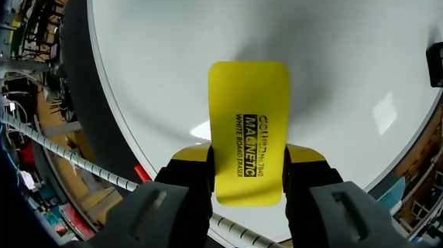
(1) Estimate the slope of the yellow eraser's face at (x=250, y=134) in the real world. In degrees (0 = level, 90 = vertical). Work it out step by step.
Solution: Normal (right, down, forward): [-0.18, 0.34, -0.92]
Up: [-0.18, 0.26, -0.95]
Result: 5°
